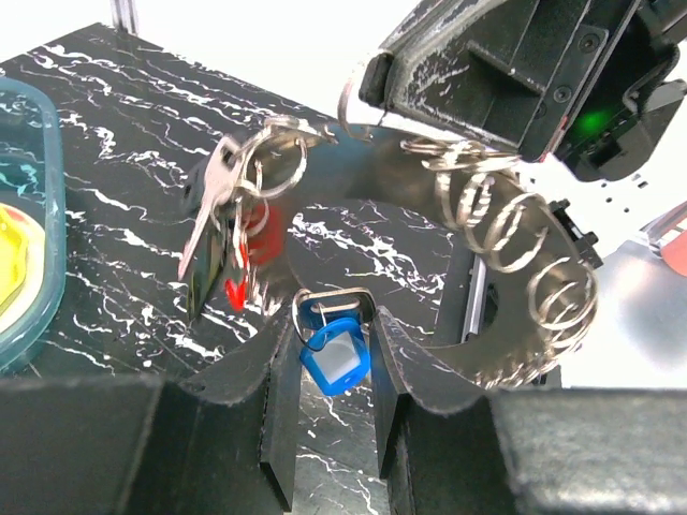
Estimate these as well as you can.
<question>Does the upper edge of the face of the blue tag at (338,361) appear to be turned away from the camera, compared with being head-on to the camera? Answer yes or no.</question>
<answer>No</answer>
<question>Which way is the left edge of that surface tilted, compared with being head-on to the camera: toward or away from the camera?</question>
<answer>Toward the camera</answer>
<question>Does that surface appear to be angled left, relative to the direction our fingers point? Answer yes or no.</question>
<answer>No</answer>
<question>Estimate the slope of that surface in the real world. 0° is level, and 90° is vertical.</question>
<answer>47°</answer>
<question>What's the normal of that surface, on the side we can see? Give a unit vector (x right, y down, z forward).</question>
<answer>x=0.24, y=0.15, z=-0.96</answer>
